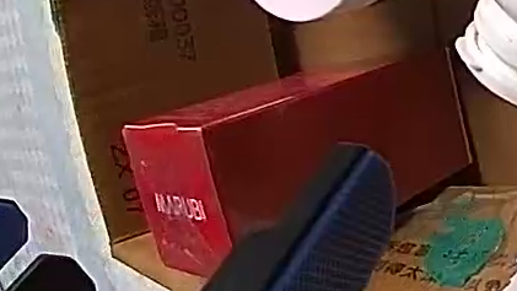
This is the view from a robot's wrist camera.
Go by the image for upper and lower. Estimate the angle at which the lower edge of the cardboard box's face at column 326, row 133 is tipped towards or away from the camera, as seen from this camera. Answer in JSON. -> {"direction": "towards", "degrees": 4}
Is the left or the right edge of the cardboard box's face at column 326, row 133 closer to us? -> Left.
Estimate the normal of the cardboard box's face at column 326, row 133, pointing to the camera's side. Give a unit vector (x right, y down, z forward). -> x=0.60, y=-0.03, z=-0.80
